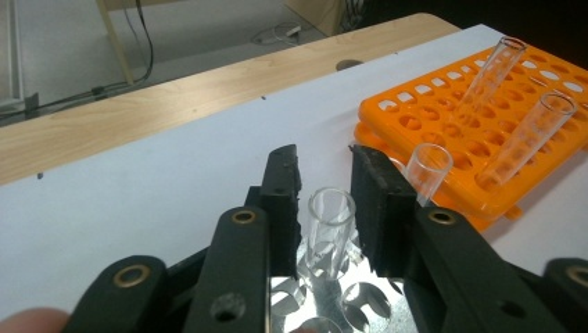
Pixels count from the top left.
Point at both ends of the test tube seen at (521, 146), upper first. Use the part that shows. (566, 96) and (484, 189)
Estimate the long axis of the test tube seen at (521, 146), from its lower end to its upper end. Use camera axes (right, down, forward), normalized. x=-0.02, y=-0.61, z=-0.79
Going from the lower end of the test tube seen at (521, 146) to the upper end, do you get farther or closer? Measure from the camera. closer
